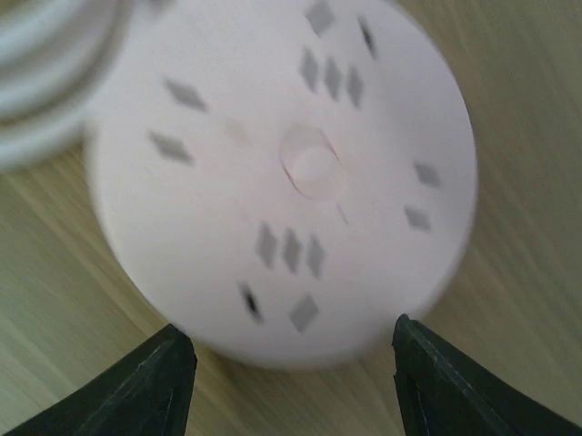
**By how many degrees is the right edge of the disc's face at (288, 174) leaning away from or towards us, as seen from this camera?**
Away from us by 16°

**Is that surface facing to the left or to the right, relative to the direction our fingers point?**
To the right

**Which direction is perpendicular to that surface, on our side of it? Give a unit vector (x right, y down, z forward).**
(0.28, -0.03, -0.96)

